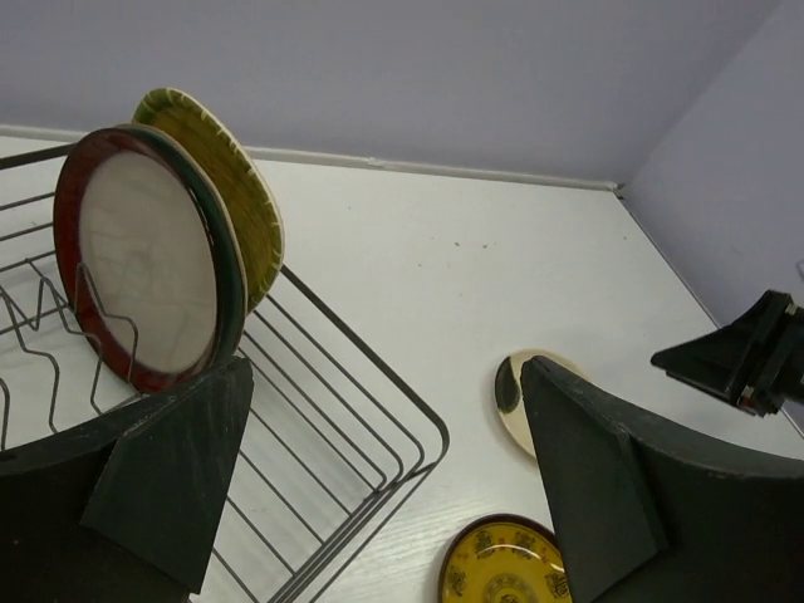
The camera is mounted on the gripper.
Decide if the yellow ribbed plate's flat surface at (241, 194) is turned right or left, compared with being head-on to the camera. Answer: left
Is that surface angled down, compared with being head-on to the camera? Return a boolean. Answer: true
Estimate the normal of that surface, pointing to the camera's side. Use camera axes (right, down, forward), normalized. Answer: (-0.45, 0.30, -0.84)
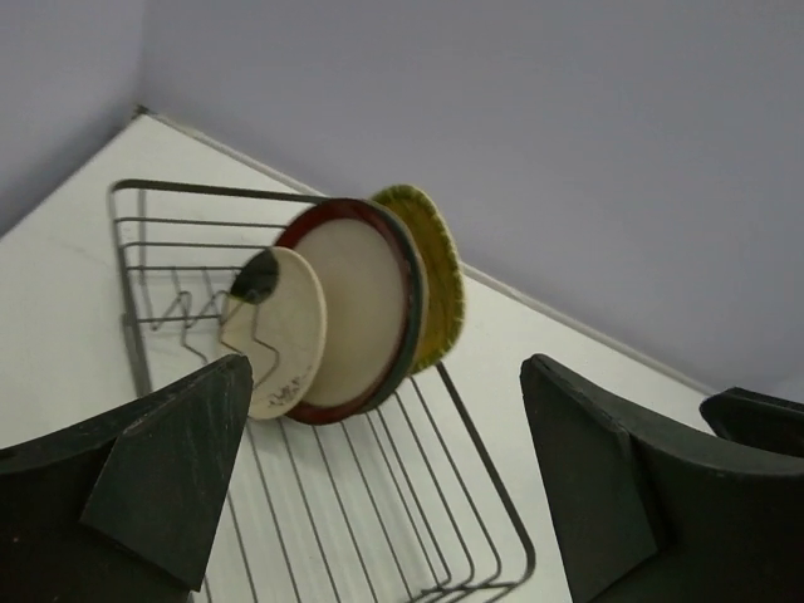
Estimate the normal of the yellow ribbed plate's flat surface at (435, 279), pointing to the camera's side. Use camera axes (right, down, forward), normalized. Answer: (-0.65, -0.05, -0.76)
